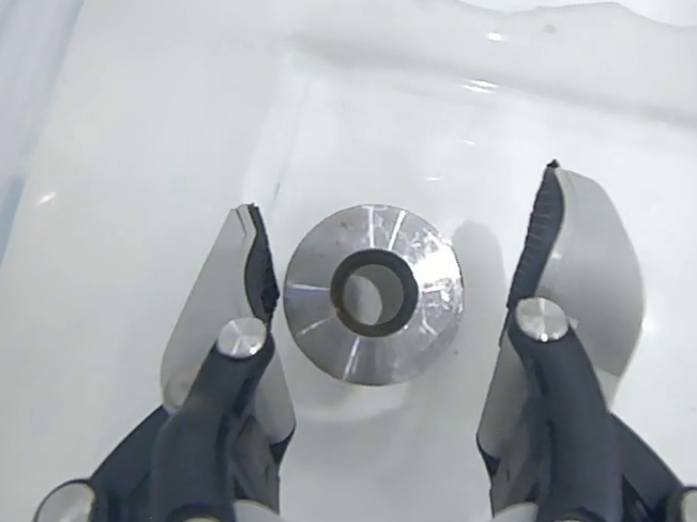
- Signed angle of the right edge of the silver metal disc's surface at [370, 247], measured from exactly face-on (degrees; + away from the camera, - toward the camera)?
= -5
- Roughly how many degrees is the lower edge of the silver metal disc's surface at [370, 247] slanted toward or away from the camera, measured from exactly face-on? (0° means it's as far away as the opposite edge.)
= 5 deg toward
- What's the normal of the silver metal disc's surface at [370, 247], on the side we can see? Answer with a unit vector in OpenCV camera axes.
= x=-0.12, y=-0.06, z=-0.99
